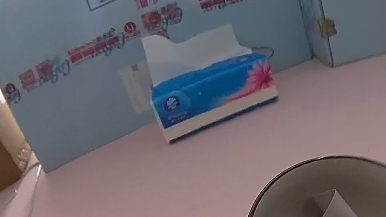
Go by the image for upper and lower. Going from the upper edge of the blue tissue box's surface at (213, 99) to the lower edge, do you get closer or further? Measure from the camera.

Further

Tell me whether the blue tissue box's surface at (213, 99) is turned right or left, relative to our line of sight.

Right

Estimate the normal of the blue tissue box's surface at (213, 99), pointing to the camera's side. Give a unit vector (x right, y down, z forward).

x=0.17, y=0.27, z=-0.95

